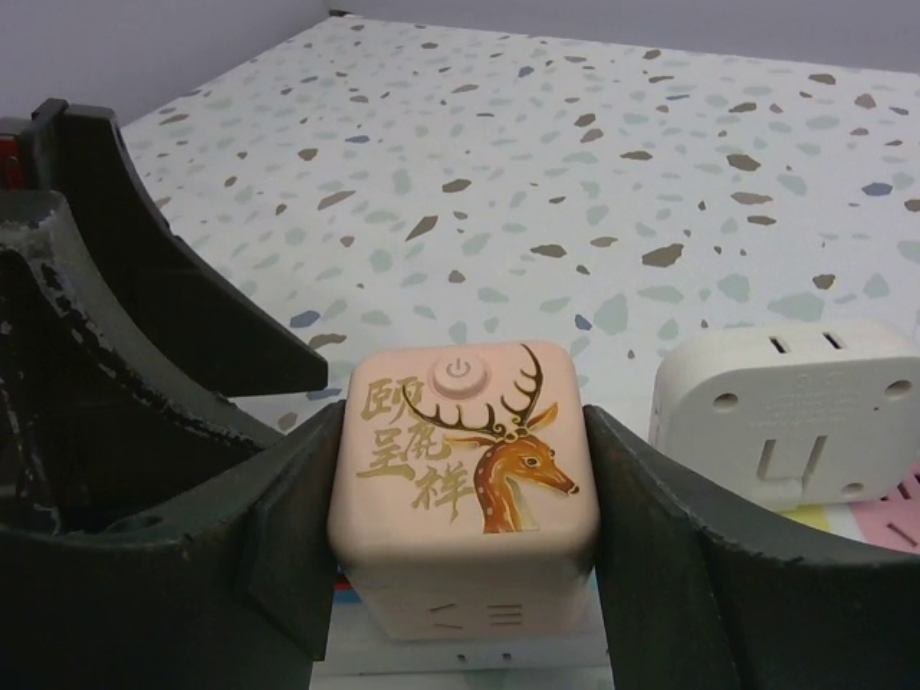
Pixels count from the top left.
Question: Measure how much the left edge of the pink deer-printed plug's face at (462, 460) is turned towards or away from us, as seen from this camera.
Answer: 4 degrees away from us

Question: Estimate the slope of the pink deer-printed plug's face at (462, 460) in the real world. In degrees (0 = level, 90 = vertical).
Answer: 5 degrees

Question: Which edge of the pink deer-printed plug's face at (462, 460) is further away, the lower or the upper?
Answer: the upper edge

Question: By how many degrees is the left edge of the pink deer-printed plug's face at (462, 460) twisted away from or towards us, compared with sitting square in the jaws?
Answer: 2 degrees away from us

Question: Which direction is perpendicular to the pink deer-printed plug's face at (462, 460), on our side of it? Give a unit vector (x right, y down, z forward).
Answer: x=-0.06, y=-0.61, z=-0.79

